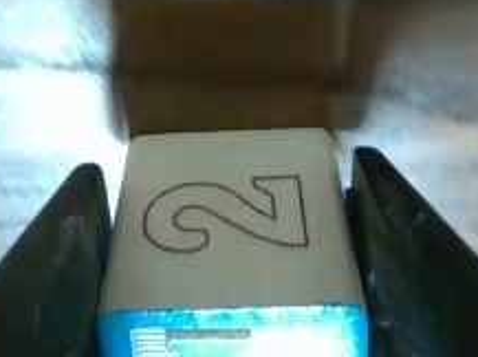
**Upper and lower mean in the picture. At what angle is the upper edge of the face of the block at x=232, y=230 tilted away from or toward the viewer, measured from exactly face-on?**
45° away

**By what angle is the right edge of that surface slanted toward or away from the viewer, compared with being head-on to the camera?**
3° toward

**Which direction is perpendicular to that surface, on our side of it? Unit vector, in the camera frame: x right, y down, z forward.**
x=-0.03, y=-0.75, z=-0.66

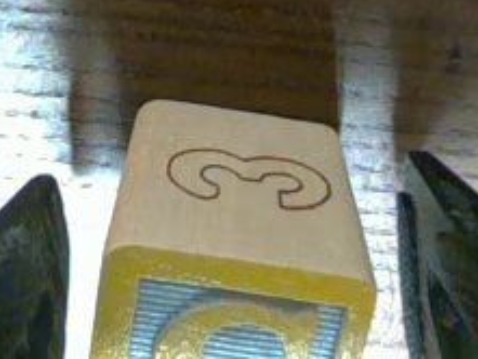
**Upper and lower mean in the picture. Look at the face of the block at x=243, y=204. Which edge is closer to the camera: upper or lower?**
lower

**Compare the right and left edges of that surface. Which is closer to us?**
left

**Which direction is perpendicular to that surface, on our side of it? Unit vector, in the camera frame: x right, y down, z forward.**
x=0.13, y=-0.77, z=-0.62

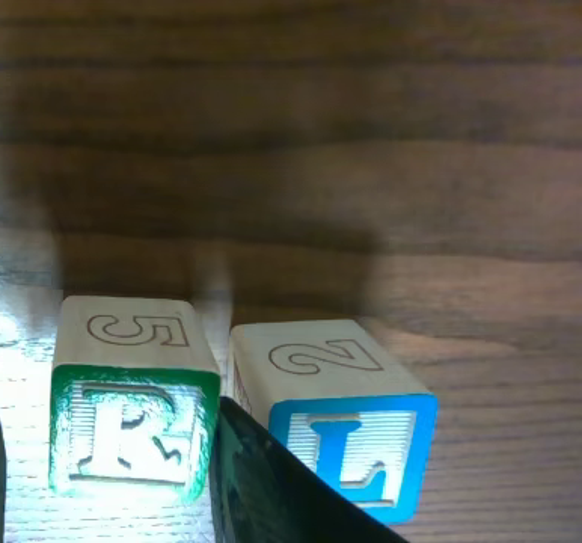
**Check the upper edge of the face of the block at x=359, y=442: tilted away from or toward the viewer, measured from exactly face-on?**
toward

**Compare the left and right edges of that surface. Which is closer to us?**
left

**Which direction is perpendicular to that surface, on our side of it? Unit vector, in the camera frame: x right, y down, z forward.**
x=0.38, y=0.25, z=-0.89

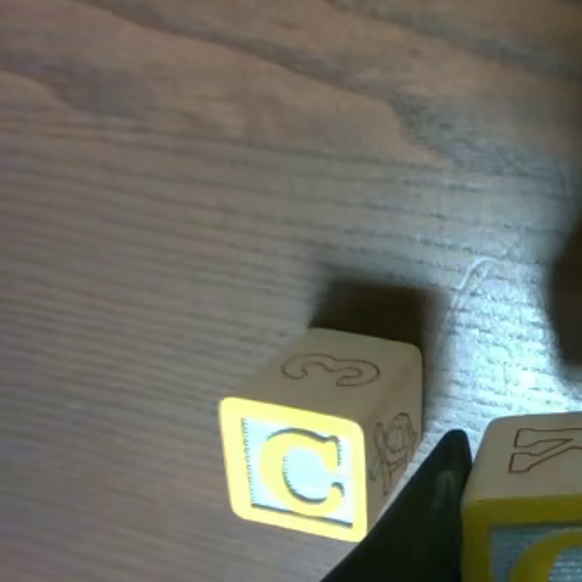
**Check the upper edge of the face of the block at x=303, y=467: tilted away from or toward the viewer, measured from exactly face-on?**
toward

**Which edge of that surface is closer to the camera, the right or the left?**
right

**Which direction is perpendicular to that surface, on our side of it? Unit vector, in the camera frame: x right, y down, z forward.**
x=-0.51, y=0.35, z=-0.78

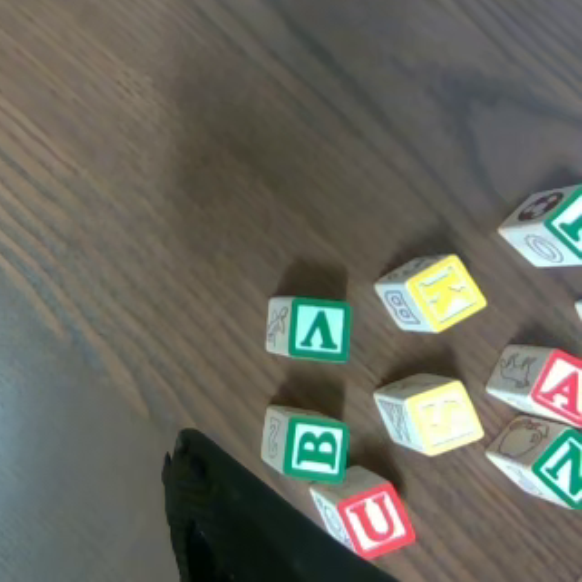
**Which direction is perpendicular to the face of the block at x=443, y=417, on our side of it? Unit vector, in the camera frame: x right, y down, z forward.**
x=0.33, y=-0.03, z=-0.94

